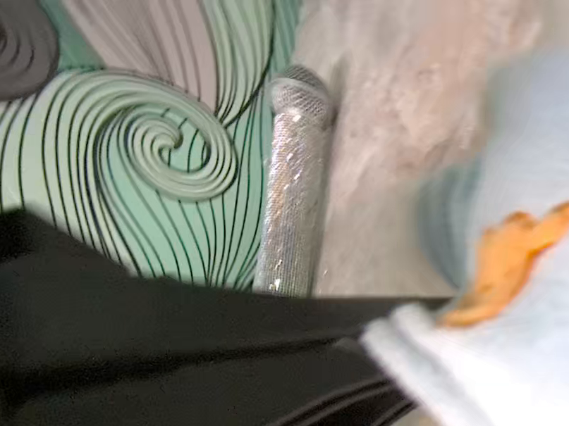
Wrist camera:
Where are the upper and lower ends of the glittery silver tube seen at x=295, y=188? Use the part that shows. x=306, y=68 and x=284, y=296
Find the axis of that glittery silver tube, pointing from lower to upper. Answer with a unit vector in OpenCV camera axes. x=0.18, y=-0.95, z=0.25
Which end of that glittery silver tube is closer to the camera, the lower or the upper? lower
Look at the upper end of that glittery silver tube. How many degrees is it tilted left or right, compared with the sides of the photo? 5° right
